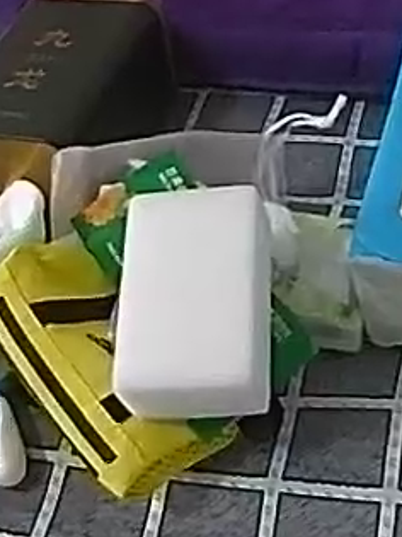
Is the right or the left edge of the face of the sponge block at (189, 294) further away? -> left
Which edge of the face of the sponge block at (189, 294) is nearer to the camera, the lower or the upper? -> lower
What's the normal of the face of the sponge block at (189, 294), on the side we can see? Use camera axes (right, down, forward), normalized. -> (-0.32, -0.43, -0.84)
